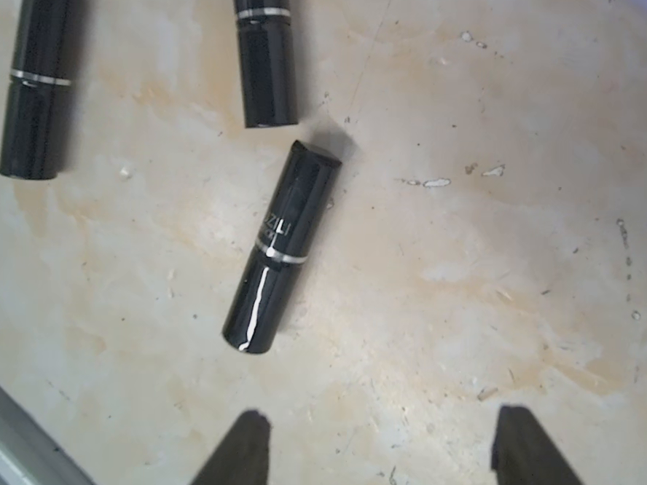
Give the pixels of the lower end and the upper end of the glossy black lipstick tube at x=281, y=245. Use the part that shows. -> x=242, y=351 and x=317, y=149
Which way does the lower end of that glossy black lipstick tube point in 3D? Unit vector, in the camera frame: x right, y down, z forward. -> [-0.36, 0.88, 0.31]
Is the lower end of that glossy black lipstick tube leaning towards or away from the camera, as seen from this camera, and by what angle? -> 20 deg away from the camera
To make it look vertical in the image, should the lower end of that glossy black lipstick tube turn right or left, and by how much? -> turn it 20 deg right
